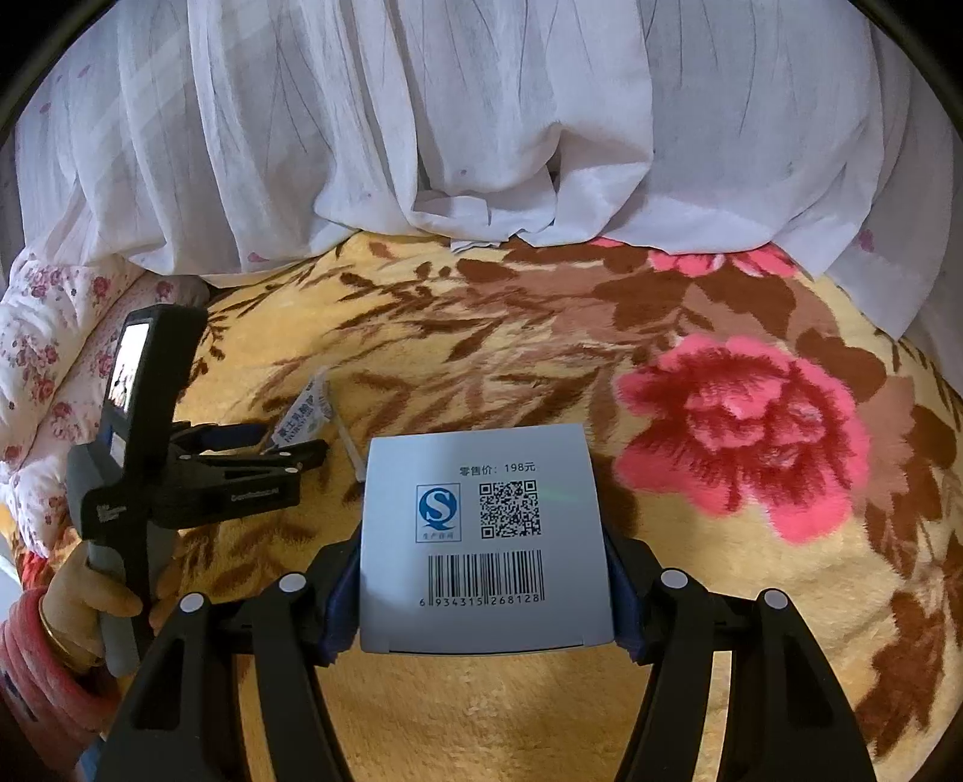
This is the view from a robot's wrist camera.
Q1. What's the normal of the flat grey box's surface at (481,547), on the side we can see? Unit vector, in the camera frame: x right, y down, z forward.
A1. [-0.07, -0.53, -0.84]

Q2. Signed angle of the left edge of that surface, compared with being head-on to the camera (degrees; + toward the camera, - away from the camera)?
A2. -4

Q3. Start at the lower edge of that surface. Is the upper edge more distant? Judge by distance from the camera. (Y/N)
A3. Y

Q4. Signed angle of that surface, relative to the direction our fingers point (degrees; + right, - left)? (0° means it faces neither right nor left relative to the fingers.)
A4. -5

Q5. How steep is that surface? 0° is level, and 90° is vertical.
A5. 12°.

